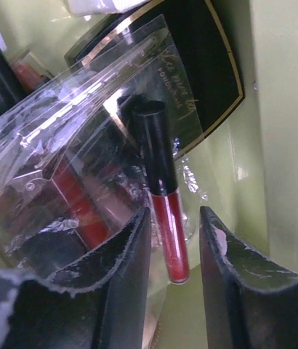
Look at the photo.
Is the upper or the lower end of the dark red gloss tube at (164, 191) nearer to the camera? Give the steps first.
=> Ends: upper (146, 101); lower (182, 283)
Axis, lower to upper (right, down, forward): x=-0.19, y=-0.86, z=-0.48
Result: the upper end
